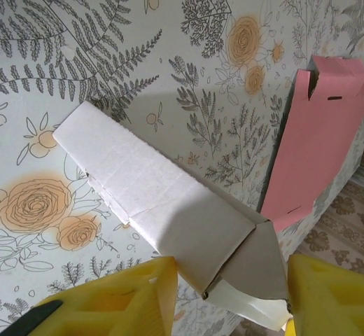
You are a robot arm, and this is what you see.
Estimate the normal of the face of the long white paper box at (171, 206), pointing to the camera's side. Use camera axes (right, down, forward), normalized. (-0.48, -0.42, -0.77)
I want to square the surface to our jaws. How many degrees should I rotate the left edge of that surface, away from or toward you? turn it 20° toward me
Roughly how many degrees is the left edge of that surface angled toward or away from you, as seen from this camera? 33° away
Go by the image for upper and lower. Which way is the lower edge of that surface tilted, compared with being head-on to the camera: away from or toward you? toward
